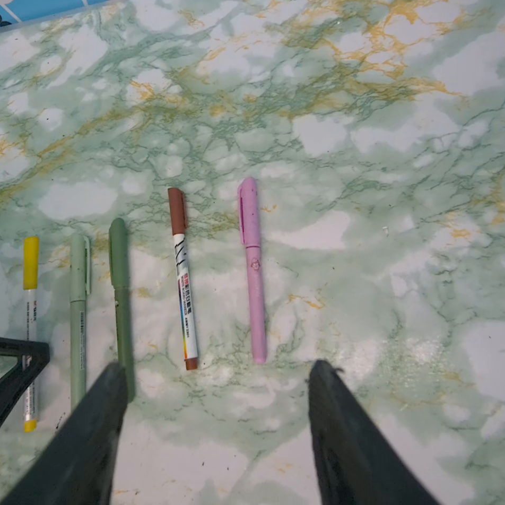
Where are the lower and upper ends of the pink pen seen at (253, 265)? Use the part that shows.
(261, 363) and (246, 177)
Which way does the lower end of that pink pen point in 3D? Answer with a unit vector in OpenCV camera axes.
x=0.07, y=0.98, z=-0.19
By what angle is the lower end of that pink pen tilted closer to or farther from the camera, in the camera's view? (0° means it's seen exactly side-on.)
closer by 10 degrees
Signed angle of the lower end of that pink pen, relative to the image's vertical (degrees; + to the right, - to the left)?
4
